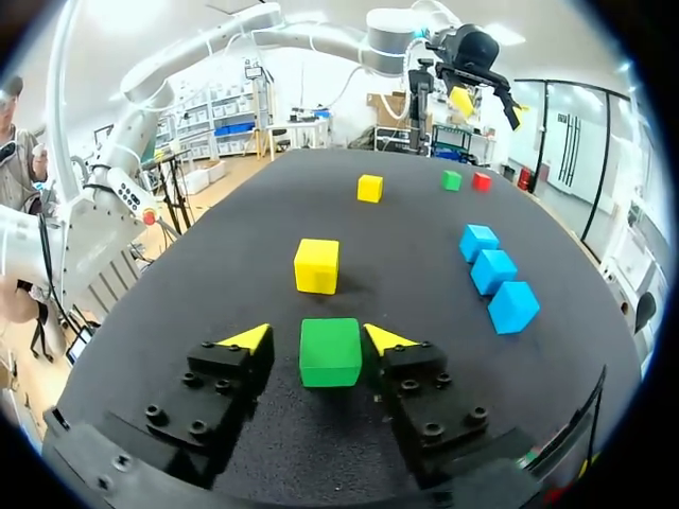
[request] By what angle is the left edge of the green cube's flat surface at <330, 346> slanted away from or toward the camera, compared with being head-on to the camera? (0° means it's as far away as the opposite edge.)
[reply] 1° toward the camera
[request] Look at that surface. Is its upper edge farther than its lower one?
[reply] yes
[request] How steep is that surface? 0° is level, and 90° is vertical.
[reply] 2°
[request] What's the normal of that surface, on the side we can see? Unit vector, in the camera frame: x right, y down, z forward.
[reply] [0.03, -0.77, -0.64]
